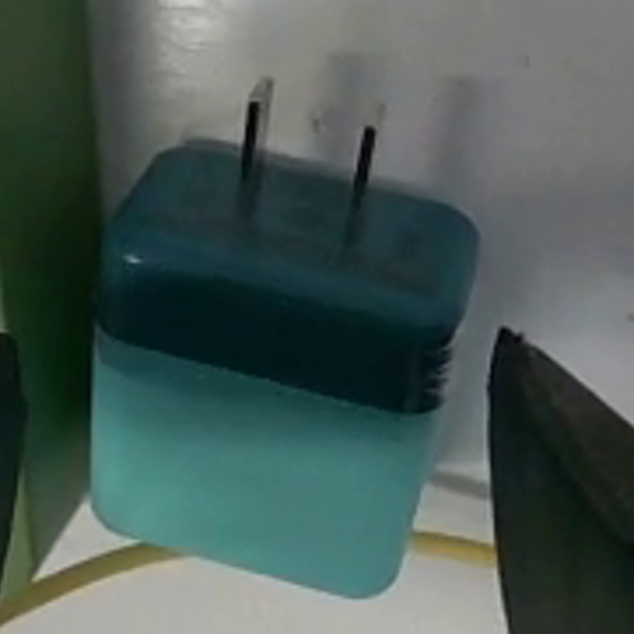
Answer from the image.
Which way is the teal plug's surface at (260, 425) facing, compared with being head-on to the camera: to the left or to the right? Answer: Left
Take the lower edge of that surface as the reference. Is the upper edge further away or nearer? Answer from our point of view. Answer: Nearer
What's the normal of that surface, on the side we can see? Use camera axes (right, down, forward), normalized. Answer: x=-0.20, y=0.51, z=-0.84
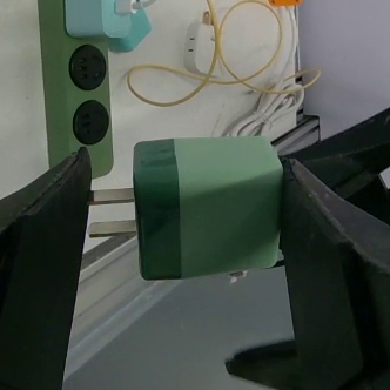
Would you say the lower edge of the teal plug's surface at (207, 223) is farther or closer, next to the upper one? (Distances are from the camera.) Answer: Farther
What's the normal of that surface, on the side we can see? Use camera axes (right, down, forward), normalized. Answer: x=0.13, y=0.46, z=-0.88
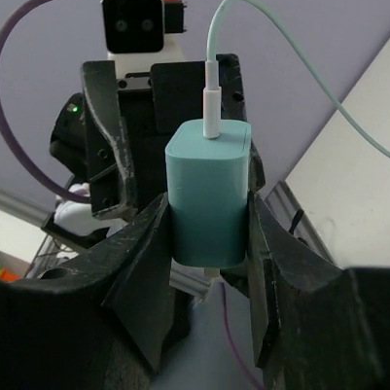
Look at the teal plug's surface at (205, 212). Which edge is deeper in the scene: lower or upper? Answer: Lower
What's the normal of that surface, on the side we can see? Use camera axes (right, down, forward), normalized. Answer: x=-0.12, y=0.45, z=-0.88
